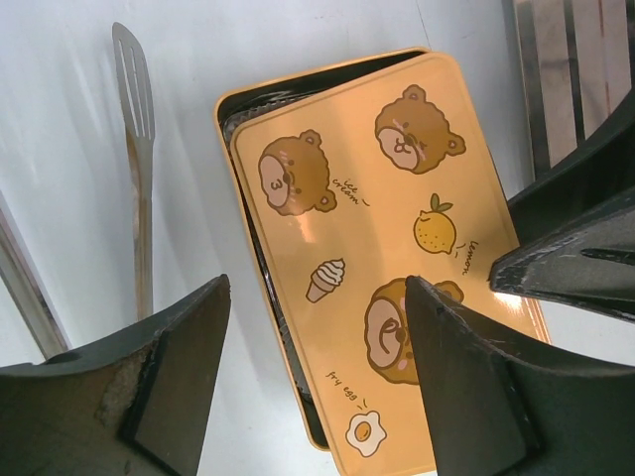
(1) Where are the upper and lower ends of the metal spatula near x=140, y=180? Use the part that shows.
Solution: x=134, y=26 and x=147, y=318
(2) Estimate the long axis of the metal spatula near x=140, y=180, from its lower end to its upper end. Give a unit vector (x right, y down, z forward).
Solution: (0.00, -0.99, -0.10)
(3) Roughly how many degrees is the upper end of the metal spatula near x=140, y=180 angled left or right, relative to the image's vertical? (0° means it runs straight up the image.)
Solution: 3 degrees left
